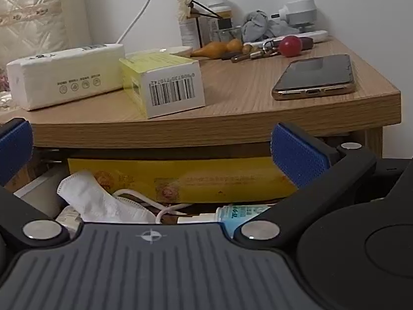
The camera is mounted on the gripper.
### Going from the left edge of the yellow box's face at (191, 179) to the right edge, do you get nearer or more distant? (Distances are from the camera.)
Nearer.

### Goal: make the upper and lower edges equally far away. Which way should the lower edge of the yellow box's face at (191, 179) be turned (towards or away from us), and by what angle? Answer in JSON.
{"turn": "towards", "degrees": 26}

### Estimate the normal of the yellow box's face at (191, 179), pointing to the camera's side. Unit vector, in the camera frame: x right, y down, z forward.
[-0.12, 0.38, -0.92]

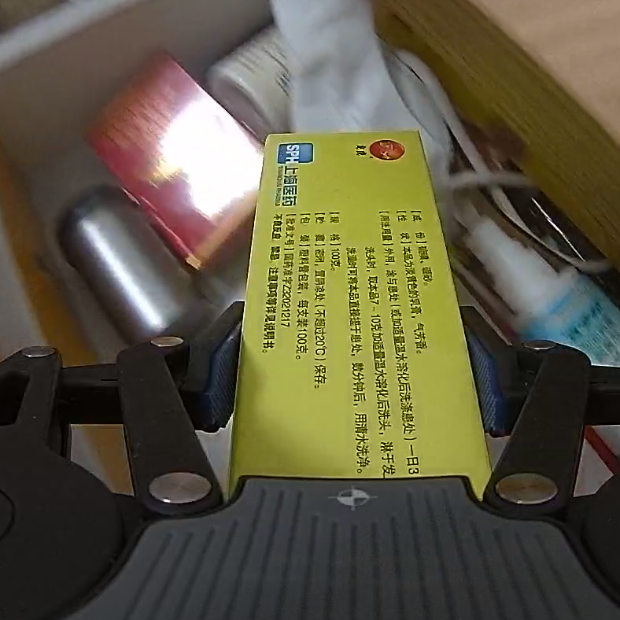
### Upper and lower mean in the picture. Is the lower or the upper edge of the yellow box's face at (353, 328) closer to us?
Lower.

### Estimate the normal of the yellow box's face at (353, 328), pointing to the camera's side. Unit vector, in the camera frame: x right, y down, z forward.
[-0.11, -0.64, -0.76]

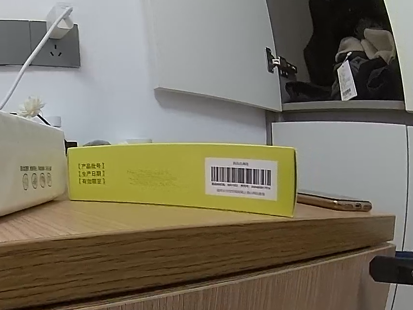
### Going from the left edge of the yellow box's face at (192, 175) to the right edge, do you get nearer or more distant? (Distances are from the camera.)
Nearer.

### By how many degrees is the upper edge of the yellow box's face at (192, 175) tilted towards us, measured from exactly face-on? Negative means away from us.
-2

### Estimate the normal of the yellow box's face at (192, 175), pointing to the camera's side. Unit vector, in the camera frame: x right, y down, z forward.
[-0.29, -0.08, -0.95]

